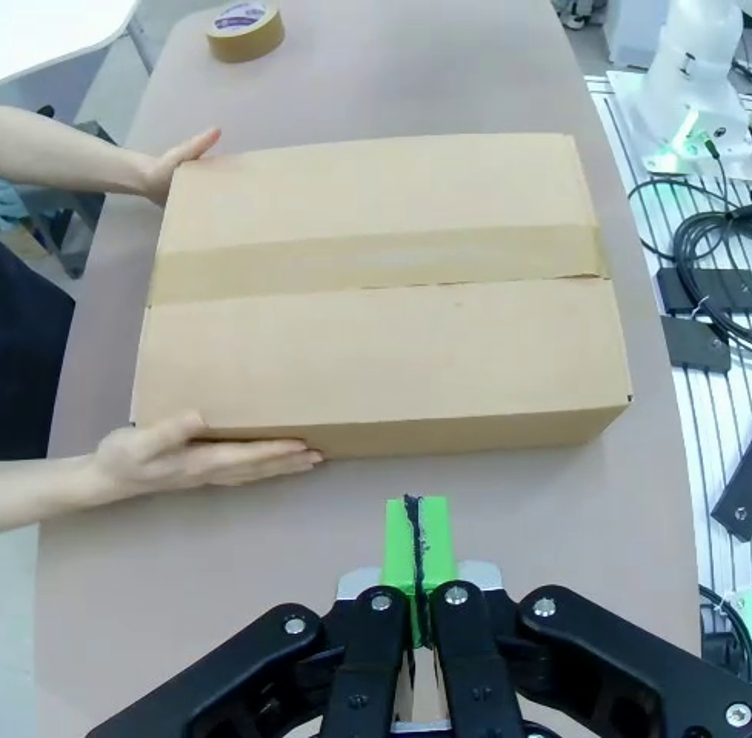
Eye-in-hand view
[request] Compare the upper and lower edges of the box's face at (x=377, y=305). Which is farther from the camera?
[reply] The upper edge.
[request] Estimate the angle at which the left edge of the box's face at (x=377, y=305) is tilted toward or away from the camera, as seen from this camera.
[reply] Away from the camera by 5°.
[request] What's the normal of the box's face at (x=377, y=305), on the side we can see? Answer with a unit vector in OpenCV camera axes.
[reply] (-0.08, -0.38, -0.92)
